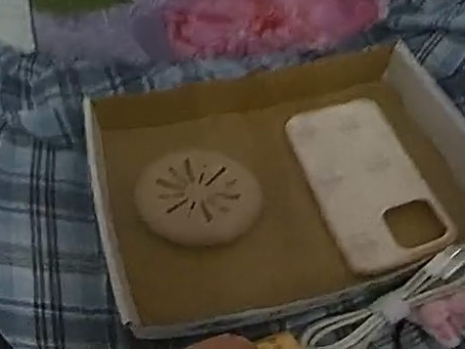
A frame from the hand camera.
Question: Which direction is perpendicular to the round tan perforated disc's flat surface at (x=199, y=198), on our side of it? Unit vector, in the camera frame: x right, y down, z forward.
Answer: x=0.03, y=-0.52, z=-0.85

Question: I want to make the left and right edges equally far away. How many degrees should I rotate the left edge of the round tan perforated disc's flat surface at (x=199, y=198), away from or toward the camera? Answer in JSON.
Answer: {"turn": "none", "degrees": 0}

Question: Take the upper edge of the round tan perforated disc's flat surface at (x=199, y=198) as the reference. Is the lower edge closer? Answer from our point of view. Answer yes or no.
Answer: Yes

